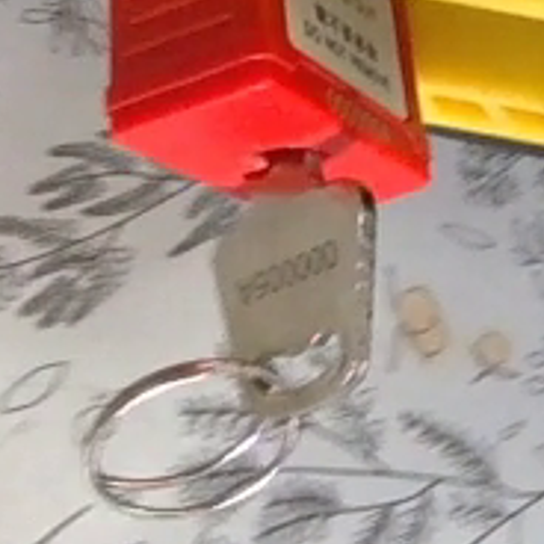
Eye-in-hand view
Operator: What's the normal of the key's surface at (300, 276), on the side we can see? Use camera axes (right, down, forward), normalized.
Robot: [-0.74, -0.10, -0.66]
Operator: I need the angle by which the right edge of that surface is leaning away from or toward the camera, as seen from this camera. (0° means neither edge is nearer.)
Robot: 47 deg toward
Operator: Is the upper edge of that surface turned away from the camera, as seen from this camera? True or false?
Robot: true
